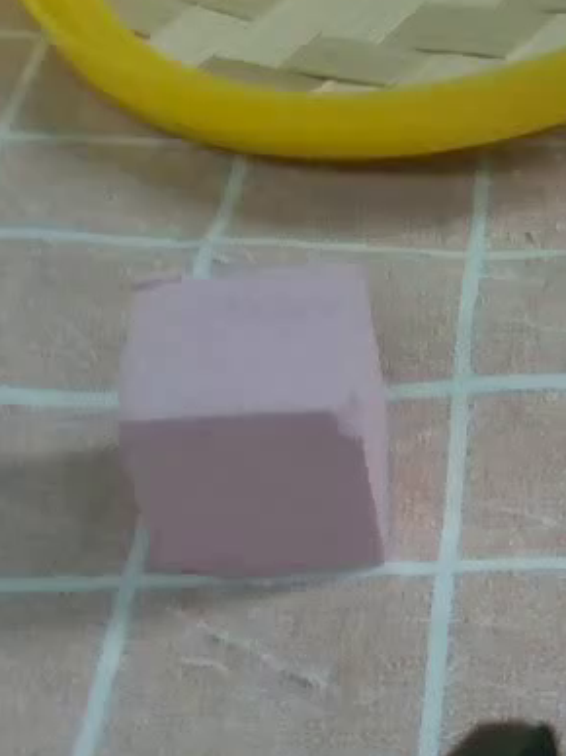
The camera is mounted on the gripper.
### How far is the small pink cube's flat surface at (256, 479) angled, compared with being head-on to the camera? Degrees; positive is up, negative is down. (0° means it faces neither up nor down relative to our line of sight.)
-46

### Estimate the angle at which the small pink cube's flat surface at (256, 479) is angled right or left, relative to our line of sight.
left by 8°

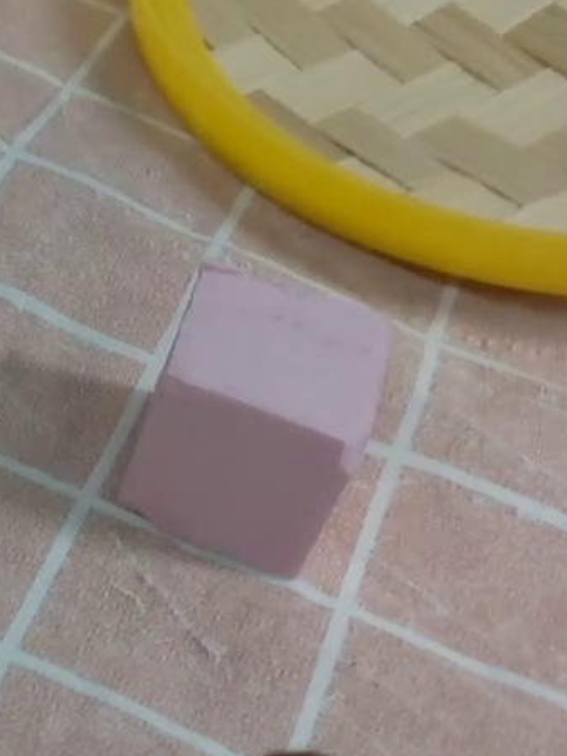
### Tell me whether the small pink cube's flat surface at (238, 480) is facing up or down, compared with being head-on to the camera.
down

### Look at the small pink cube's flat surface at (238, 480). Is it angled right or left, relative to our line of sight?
left

